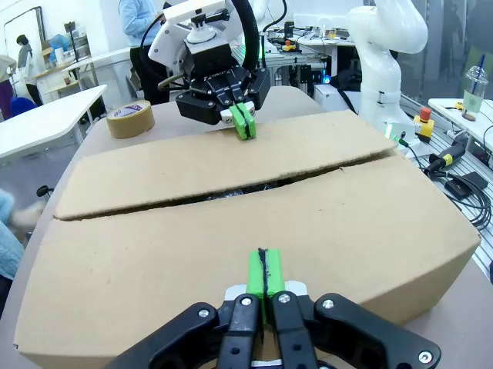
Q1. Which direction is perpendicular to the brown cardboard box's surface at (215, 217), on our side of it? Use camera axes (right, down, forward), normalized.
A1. x=-0.08, y=-0.82, z=-0.57

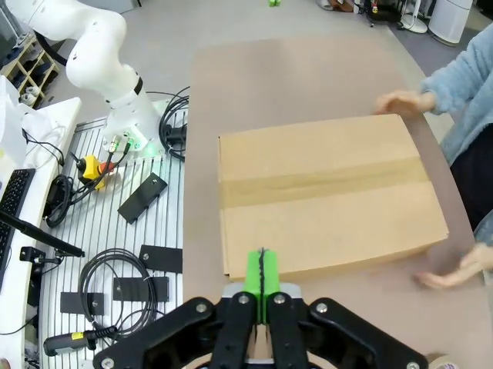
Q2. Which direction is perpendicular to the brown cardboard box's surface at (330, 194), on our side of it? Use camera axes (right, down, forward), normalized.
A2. x=-0.11, y=-0.47, z=-0.87

